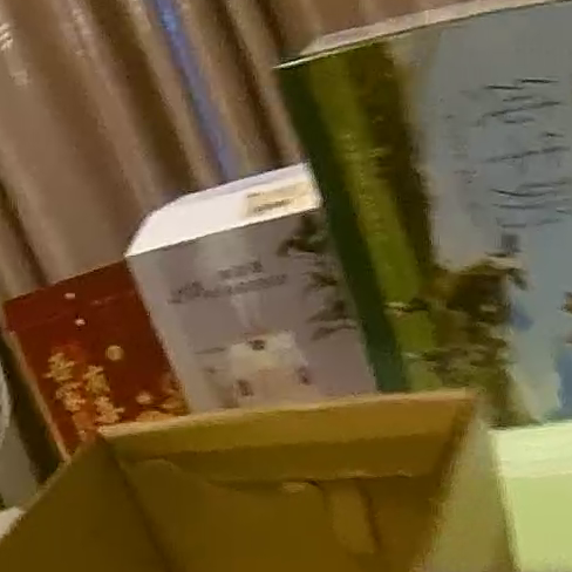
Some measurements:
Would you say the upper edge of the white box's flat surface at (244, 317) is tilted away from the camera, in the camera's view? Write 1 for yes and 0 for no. 0
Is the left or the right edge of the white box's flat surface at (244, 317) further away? left
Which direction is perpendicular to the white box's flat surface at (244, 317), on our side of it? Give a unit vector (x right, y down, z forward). (-0.18, 0.38, -0.91)
